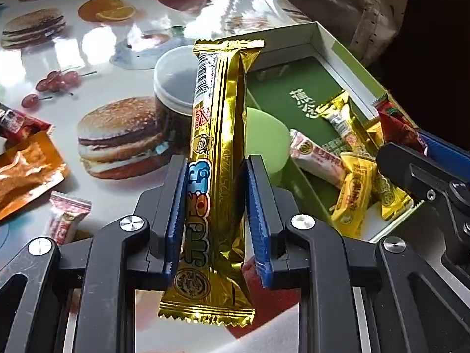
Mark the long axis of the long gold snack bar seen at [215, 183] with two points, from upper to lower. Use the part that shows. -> [220, 38] and [210, 325]
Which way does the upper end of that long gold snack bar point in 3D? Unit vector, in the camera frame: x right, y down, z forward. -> x=0.01, y=-0.98, z=0.22
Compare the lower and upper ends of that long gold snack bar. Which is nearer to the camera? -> Lower
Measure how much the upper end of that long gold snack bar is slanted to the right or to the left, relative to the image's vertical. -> Right by 2°
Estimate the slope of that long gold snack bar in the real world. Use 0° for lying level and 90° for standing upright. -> 14°
